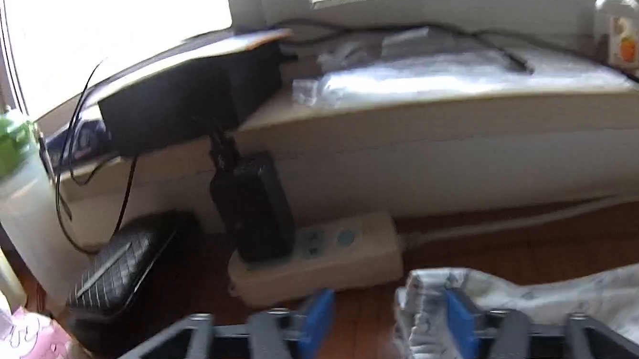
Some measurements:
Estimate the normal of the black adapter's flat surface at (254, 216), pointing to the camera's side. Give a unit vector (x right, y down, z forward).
(-0.01, 0.44, -0.90)
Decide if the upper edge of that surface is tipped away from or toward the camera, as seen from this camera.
toward the camera
